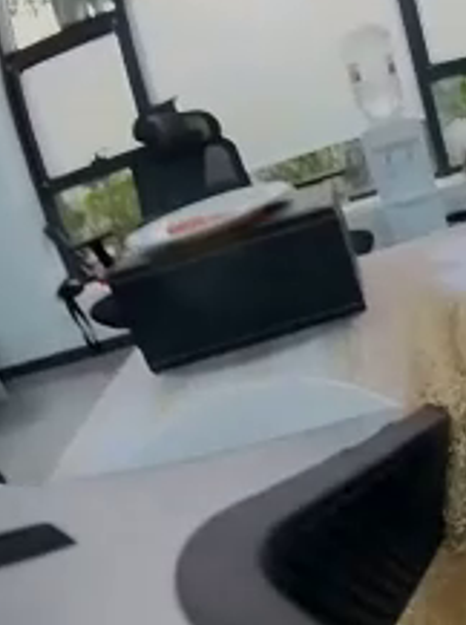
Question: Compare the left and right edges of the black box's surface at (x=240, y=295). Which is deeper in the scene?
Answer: left

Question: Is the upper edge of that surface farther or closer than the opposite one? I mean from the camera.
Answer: closer

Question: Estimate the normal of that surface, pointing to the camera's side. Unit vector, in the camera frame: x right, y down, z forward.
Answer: x=-0.19, y=0.44, z=-0.88

